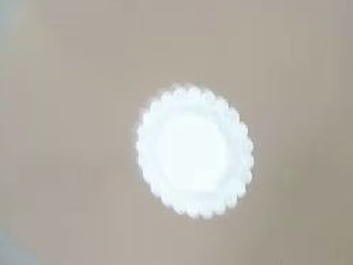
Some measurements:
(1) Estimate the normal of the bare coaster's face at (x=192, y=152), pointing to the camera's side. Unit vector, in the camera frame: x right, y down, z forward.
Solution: [-0.36, 0.16, -0.92]
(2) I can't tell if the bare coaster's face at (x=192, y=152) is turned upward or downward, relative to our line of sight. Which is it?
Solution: down
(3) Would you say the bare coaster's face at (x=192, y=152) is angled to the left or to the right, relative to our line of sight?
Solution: left
